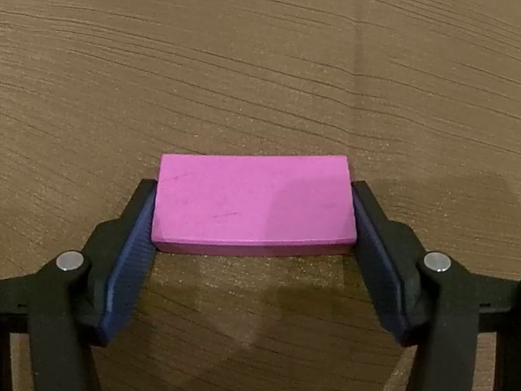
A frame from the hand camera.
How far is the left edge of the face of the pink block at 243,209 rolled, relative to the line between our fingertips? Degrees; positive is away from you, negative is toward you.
0
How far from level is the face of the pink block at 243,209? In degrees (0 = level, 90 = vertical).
1°
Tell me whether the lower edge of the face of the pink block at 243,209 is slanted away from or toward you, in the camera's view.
toward me
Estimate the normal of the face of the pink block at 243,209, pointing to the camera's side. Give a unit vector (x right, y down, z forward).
[0.02, -0.36, -0.93]
